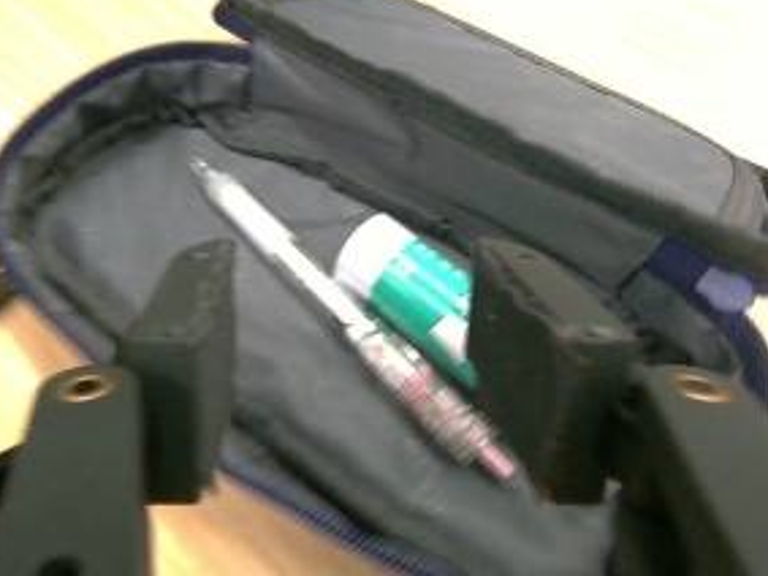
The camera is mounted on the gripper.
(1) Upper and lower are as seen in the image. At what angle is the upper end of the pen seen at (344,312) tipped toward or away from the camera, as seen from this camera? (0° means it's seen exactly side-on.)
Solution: Away from the camera by 22 deg
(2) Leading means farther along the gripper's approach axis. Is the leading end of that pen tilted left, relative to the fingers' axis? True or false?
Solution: True
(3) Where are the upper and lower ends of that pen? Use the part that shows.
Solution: (194,158) and (507,478)
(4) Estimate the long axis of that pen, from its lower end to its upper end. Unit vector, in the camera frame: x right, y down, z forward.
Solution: [-0.69, -0.66, 0.31]
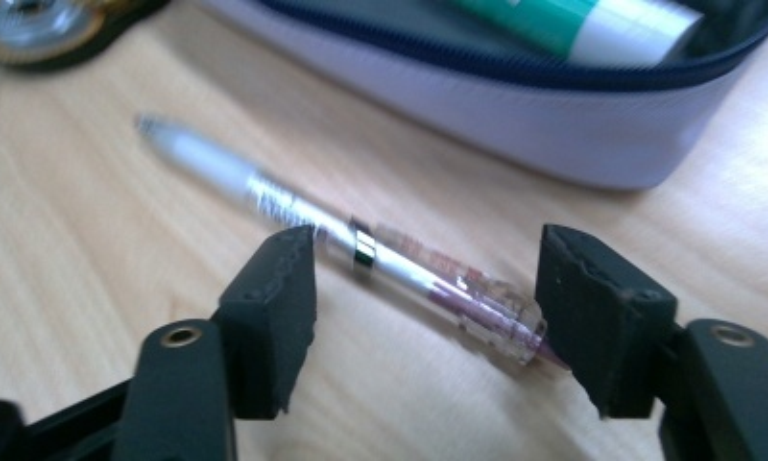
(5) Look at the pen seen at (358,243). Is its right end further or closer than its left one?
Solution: Closer
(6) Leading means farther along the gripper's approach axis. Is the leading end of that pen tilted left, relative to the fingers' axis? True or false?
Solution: True
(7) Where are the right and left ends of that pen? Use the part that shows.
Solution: (570,352) and (134,126)
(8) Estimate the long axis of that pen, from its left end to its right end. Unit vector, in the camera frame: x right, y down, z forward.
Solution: [0.86, 0.43, -0.29]
